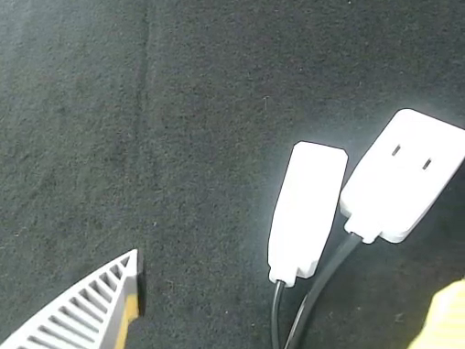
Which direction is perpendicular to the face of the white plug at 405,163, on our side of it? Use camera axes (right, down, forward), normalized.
[-0.19, -0.43, -0.88]

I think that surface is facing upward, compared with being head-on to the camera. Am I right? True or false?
True

